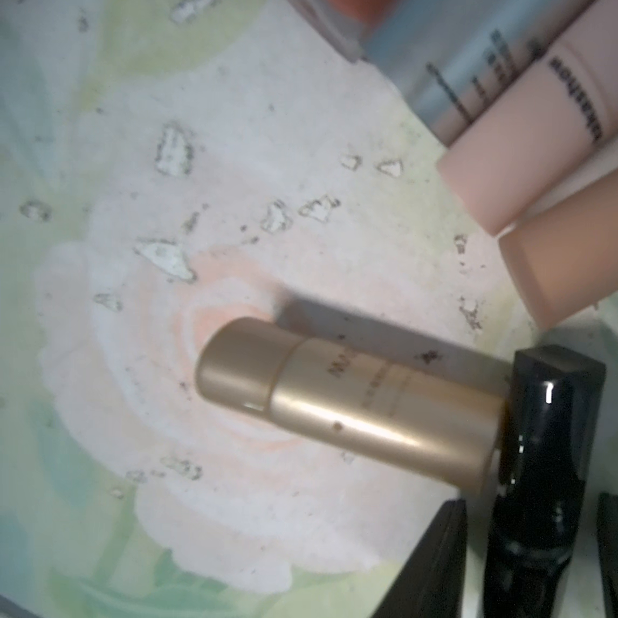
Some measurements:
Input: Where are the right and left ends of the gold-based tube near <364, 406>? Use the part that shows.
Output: <494, 451> and <203, 350>
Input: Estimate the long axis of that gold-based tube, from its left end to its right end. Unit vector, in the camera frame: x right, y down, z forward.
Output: (0.83, 0.32, -0.46)
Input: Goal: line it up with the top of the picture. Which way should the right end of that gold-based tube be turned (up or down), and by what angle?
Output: turn it up by 19°
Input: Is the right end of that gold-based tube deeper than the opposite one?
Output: no
